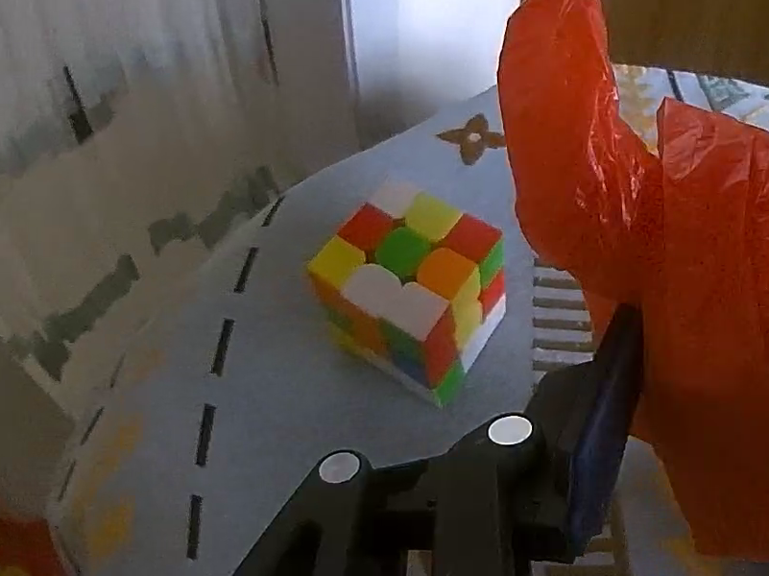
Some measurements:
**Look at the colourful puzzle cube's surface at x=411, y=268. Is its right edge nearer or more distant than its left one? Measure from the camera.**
Nearer

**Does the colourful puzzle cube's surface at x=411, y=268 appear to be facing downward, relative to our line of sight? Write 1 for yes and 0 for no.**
0

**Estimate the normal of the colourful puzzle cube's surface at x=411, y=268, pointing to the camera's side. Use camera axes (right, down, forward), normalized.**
[-0.18, -0.54, -0.82]

